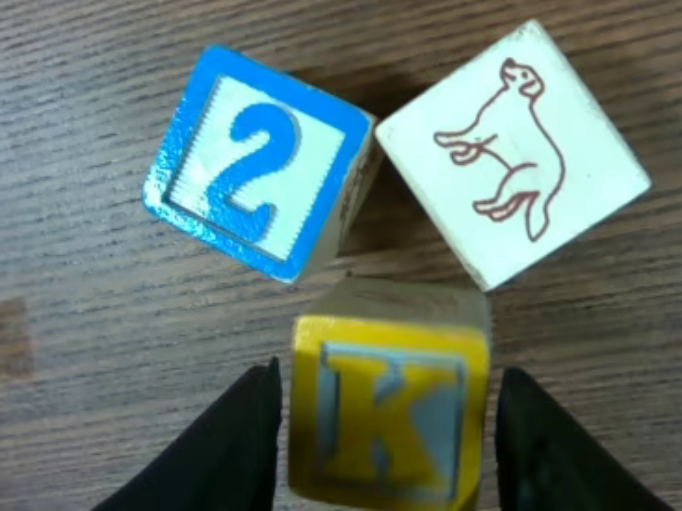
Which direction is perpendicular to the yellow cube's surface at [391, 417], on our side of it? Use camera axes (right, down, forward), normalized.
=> (-0.23, 0.12, -0.97)
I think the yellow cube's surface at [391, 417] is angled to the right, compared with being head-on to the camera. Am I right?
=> No
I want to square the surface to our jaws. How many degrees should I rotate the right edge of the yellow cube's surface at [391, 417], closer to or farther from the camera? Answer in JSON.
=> {"turn": "farther", "degrees": 9}
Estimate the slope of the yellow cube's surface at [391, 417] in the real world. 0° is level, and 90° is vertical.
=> 1 deg
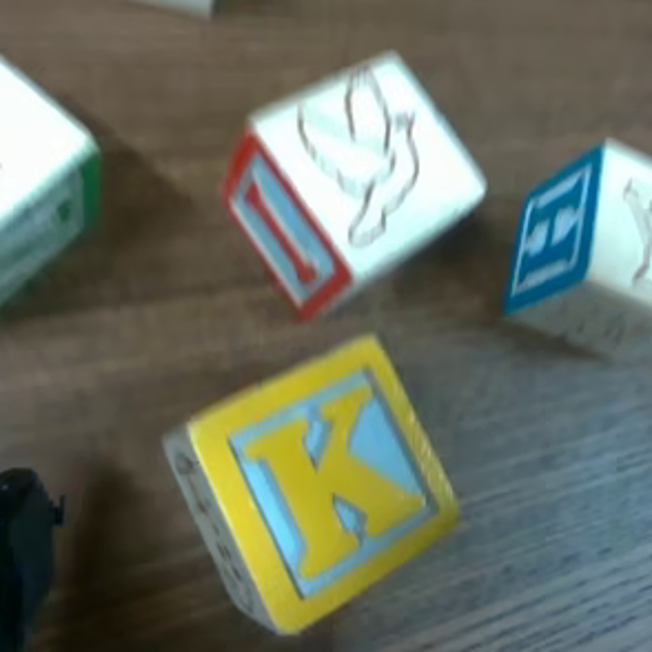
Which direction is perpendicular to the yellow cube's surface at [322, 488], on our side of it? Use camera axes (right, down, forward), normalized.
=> (0.28, -0.24, -0.93)
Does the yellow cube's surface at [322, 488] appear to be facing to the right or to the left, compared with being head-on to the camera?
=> Right
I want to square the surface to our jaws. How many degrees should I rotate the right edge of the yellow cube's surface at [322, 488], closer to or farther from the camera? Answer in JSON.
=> {"turn": "closer", "degrees": 22}
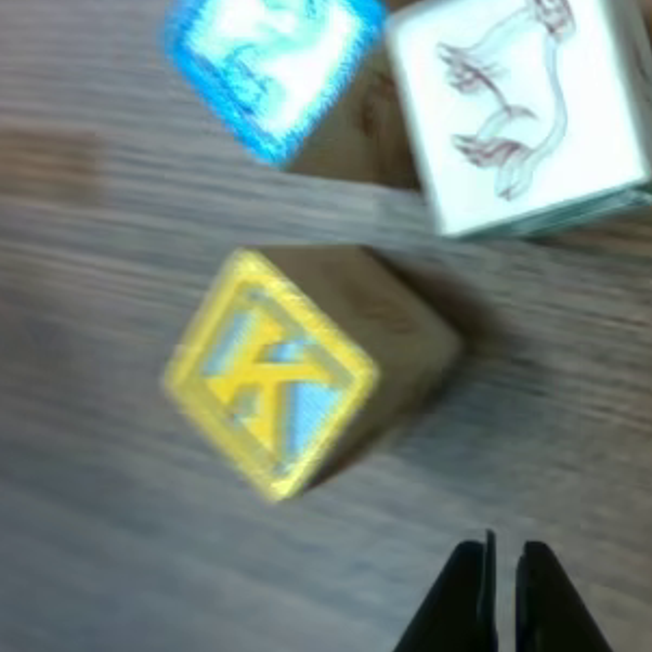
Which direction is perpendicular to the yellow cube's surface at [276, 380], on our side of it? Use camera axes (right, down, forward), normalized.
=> (-0.57, 0.12, -0.81)
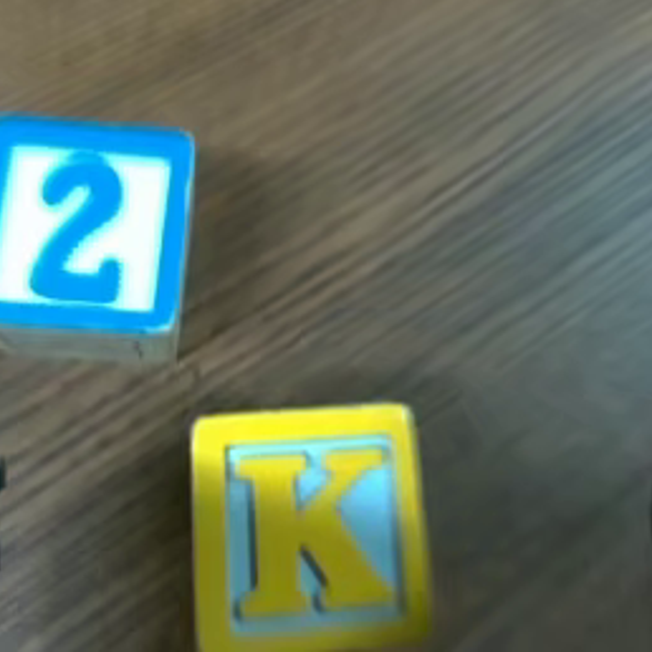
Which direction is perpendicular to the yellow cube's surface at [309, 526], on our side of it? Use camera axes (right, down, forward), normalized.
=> (0.17, -0.17, -0.97)
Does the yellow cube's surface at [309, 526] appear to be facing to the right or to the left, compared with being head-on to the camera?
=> Right
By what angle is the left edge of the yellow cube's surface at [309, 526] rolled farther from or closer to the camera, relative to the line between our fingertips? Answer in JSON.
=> {"direction": "closer", "degrees": 10}
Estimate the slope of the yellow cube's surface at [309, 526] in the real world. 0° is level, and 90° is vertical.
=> 1 deg
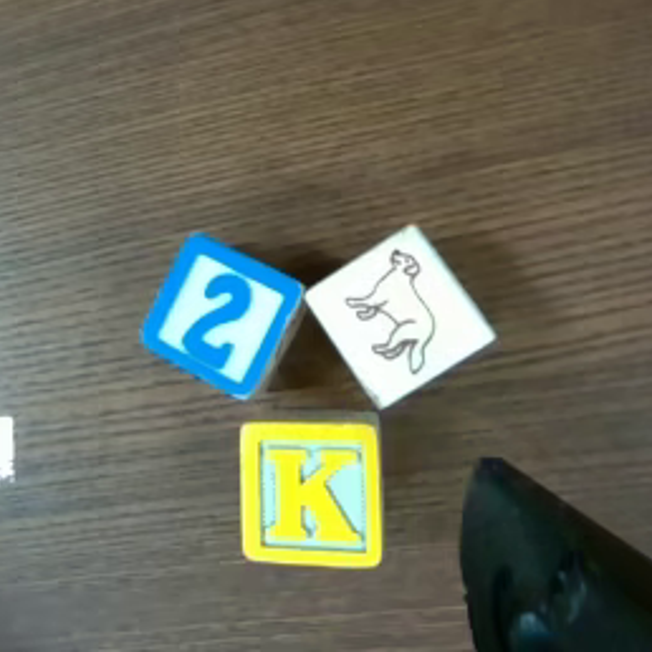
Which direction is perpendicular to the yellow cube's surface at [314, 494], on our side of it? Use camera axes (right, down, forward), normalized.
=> (-0.11, 0.04, -0.99)
